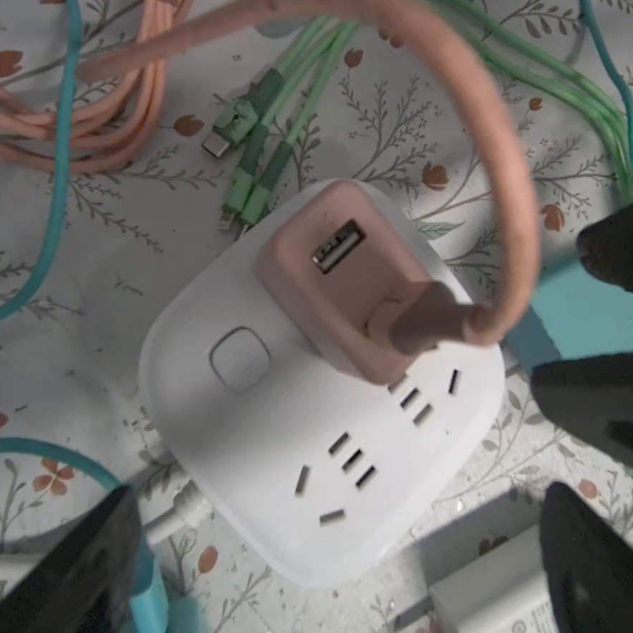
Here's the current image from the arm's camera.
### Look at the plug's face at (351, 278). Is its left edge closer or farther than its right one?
closer

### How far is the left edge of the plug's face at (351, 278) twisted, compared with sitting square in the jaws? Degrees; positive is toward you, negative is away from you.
12

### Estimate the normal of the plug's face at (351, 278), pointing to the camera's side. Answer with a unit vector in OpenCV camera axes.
(0.17, 0.00, -0.99)

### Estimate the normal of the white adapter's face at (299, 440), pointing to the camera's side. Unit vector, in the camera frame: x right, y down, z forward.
(0.19, 0.02, -0.98)

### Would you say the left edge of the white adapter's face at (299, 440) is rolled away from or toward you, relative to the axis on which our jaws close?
toward me

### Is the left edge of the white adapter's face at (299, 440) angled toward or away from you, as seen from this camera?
toward me

